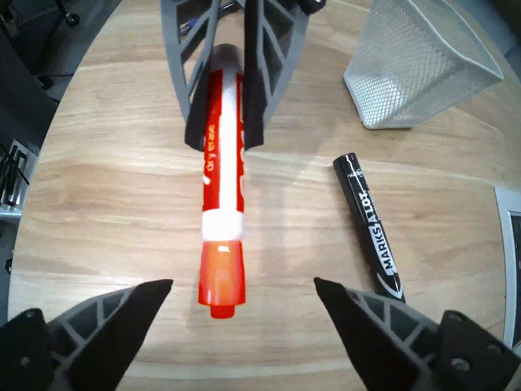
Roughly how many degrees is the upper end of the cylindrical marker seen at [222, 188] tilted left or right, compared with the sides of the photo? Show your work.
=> Ends: upper [226, 44]; lower [221, 318]
Result: 1 degree right
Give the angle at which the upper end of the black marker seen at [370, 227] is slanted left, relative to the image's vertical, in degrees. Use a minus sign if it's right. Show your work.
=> Ends: upper [340, 156]; lower [396, 304]
Result: 21
